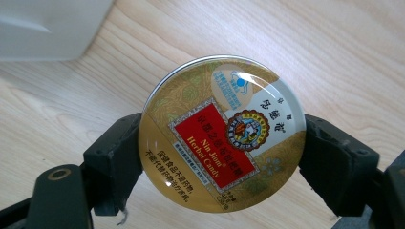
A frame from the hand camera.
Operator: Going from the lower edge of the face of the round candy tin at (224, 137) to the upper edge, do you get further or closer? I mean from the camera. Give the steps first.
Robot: Normal (right, down, forward): [0.06, 0.32, -0.95]
Result: Closer
